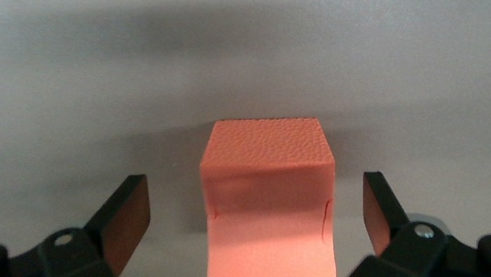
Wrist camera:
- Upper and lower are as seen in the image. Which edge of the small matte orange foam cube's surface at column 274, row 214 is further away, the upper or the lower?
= The lower edge.
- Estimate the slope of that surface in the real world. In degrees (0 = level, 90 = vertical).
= 5°.
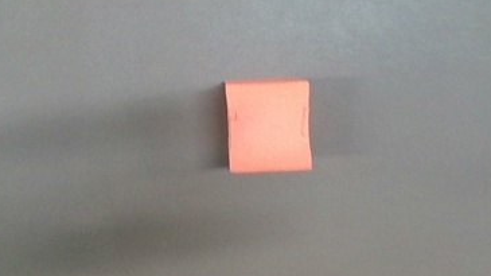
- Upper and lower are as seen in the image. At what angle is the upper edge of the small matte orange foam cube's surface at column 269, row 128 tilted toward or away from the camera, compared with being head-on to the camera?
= Toward the camera by 1°.
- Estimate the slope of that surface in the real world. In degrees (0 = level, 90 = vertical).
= 6°.
